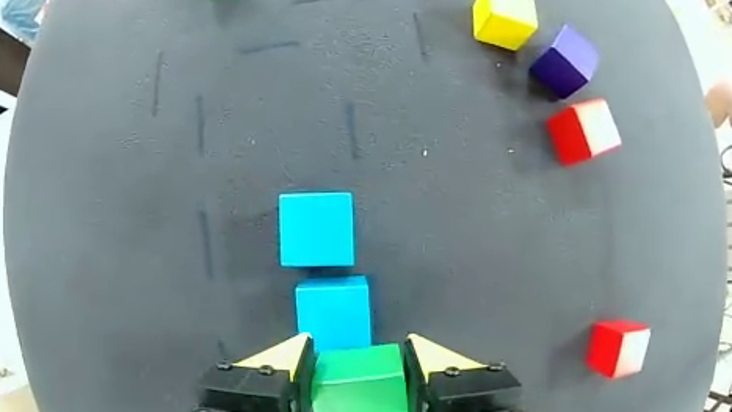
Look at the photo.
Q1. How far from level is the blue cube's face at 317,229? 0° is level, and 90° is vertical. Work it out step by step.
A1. Normal (right, down, forward): x=0.07, y=-0.11, z=-0.99
Up: x=0.05, y=-0.10, z=-0.99
Result: 1 deg.

